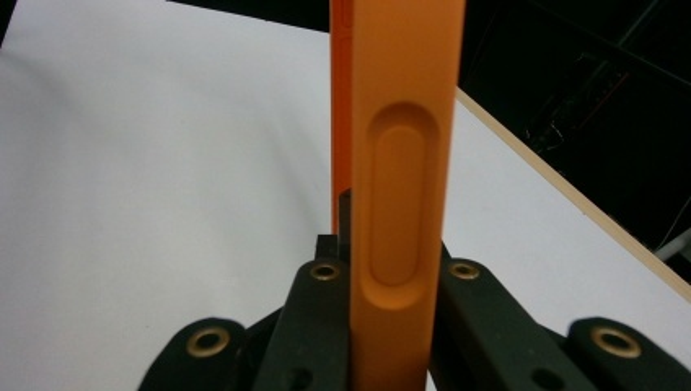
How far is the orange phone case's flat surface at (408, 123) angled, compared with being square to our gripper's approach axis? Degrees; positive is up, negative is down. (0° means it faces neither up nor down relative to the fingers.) -6
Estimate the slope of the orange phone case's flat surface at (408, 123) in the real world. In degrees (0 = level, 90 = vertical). 75 deg.
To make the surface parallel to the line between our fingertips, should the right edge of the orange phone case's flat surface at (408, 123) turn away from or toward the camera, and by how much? Turn it away from the camera by 3 deg.
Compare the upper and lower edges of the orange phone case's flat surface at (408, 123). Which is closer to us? Upper.
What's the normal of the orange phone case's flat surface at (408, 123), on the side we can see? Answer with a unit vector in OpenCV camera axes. (-0.05, 0.40, -0.92)
